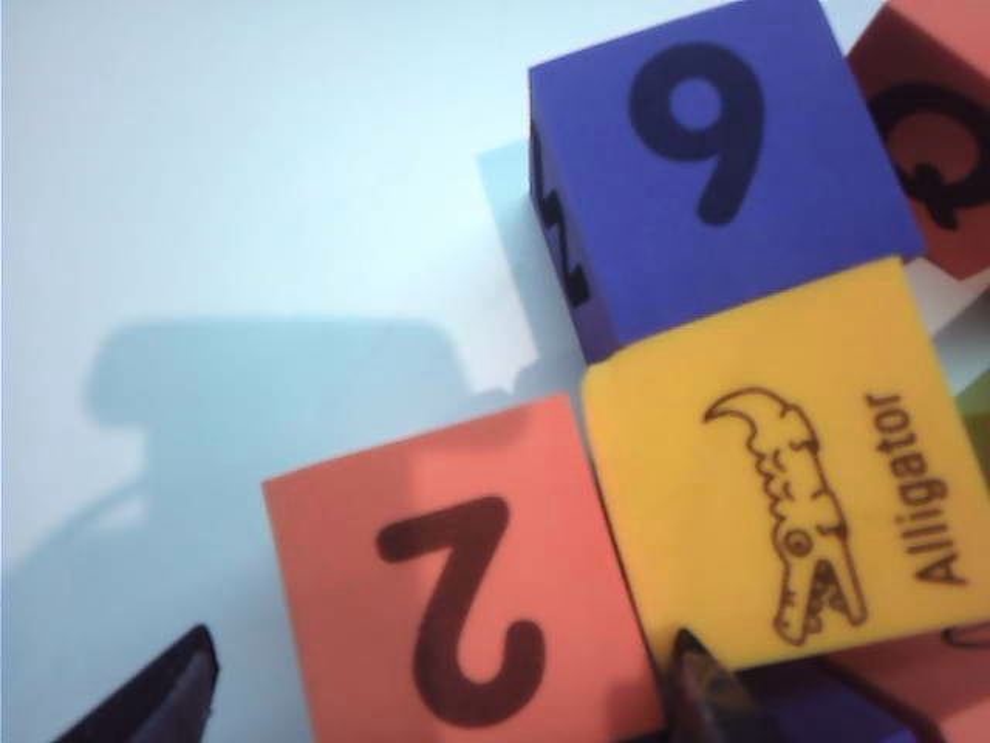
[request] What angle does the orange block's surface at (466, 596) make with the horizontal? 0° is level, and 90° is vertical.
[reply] 1°.
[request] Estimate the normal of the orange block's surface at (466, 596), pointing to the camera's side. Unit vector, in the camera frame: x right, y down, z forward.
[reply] [-0.05, -0.15, -0.99]
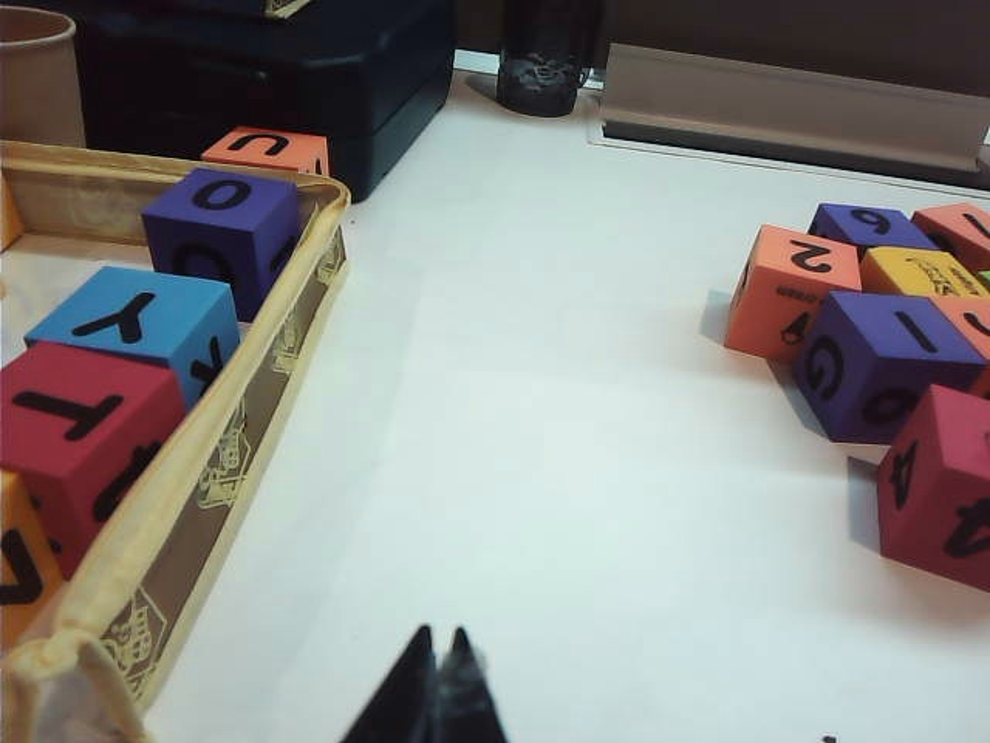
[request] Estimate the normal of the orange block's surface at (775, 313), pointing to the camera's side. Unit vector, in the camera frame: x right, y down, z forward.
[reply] [-0.33, 0.56, -0.76]
